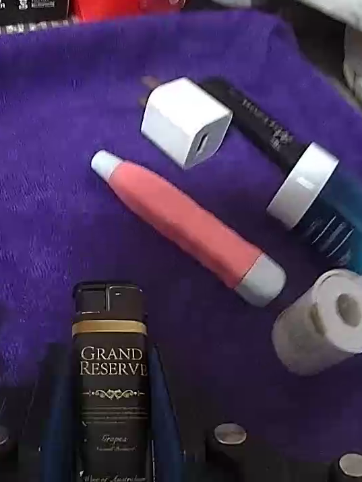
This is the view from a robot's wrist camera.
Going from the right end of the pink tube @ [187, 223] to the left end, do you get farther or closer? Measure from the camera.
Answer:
Farther
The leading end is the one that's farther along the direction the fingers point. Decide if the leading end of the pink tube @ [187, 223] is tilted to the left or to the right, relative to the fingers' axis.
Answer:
To the left
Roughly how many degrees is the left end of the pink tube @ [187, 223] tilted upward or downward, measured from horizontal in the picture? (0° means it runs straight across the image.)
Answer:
Upward by 38 degrees
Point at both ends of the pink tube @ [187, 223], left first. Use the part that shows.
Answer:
[94, 154] and [277, 295]
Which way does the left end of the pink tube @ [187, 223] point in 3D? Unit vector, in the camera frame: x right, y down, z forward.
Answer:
[-0.78, -0.61, 0.16]
